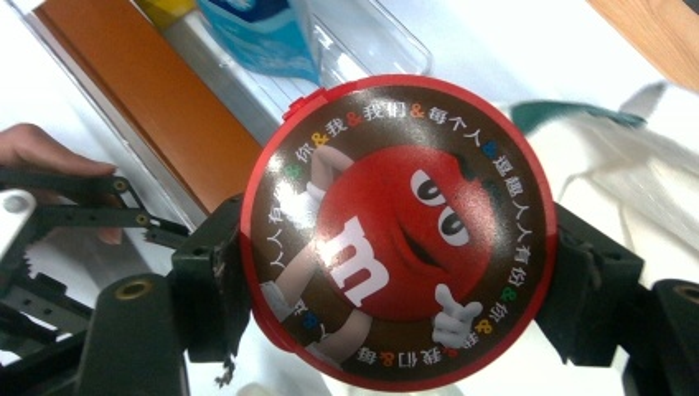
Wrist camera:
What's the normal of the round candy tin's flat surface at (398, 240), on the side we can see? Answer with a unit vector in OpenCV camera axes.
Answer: [-0.02, 0.05, -1.00]
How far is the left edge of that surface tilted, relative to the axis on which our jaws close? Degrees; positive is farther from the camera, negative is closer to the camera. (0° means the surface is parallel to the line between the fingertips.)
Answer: 2
